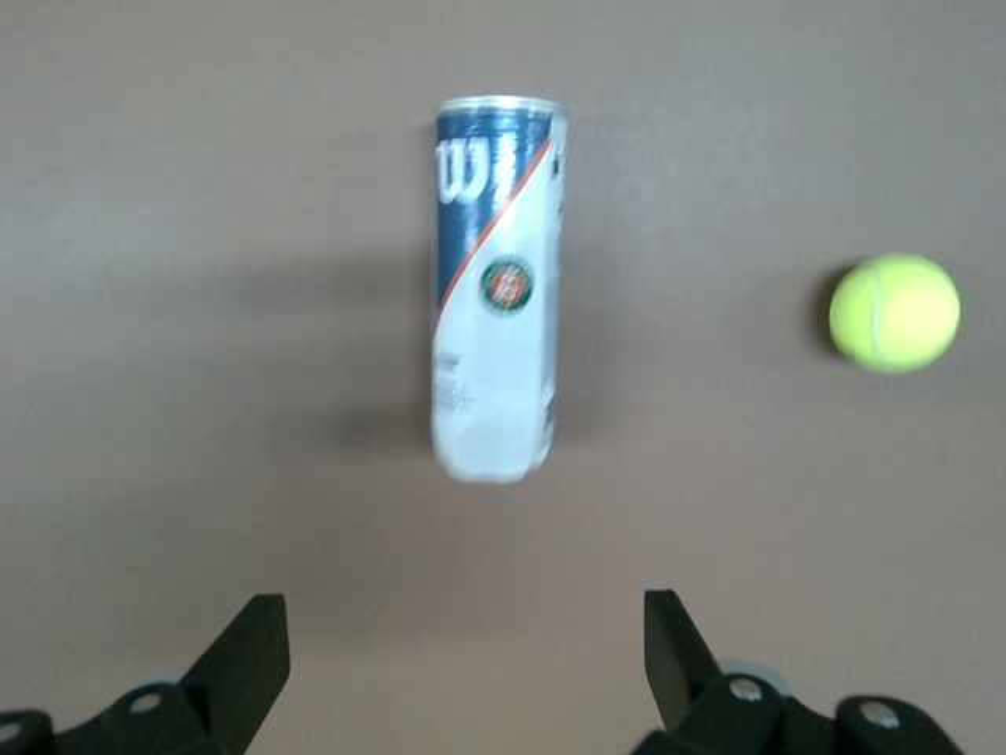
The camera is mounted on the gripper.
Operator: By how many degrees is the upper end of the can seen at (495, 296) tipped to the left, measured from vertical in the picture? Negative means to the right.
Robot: 0
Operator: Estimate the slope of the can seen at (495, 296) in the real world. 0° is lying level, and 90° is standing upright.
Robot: 0°
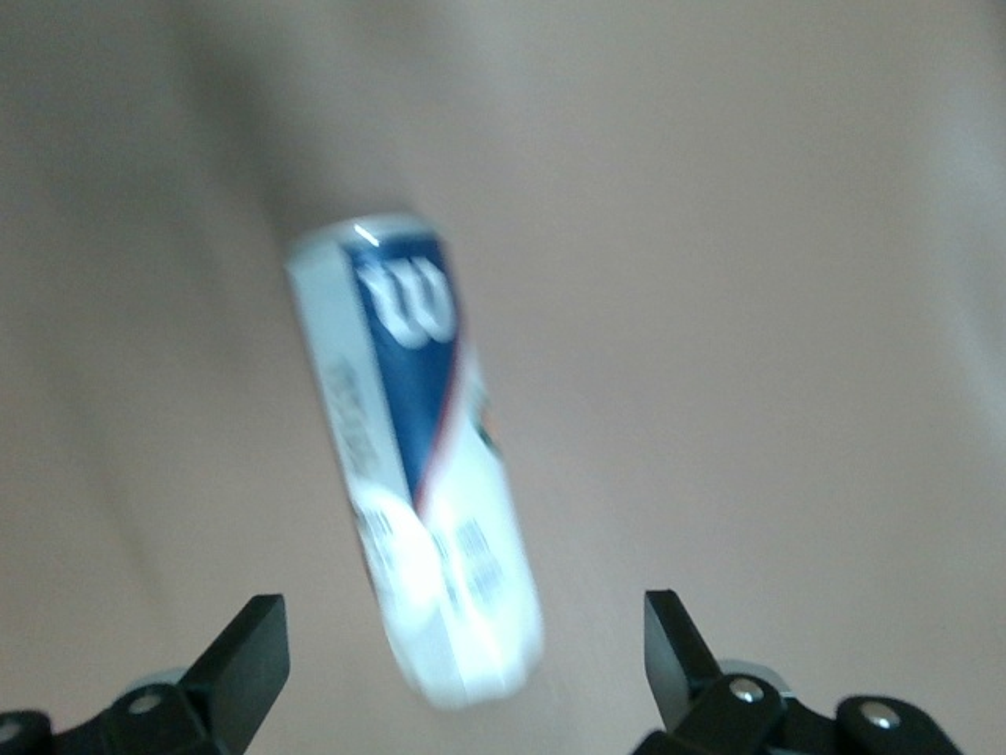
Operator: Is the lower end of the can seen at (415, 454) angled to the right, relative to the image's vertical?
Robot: yes
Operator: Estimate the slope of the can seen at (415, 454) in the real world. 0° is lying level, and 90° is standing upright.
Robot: 1°
